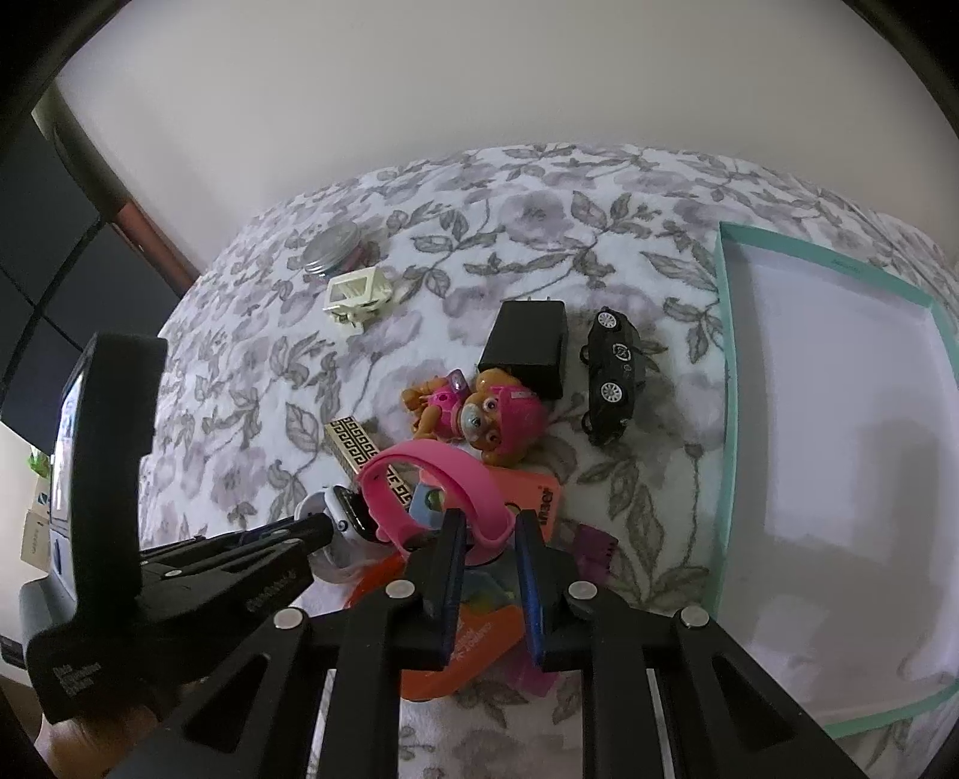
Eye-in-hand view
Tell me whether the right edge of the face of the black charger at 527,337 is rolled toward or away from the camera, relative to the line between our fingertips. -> Toward.
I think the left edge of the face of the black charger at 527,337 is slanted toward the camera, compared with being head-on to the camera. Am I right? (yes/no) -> No.
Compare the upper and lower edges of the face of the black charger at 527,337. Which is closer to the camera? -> Lower.
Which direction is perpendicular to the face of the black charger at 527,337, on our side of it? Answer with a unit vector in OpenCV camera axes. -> (-0.28, -0.61, -0.75)
